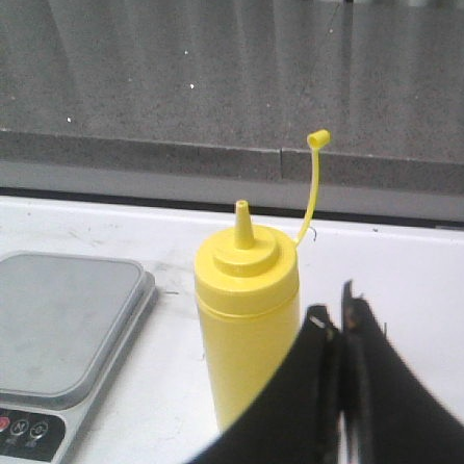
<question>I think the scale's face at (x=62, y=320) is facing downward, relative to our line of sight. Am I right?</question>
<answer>No.</answer>
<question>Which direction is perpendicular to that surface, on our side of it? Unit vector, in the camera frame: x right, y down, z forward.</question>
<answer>[-0.06, -0.77, -0.63]</answer>
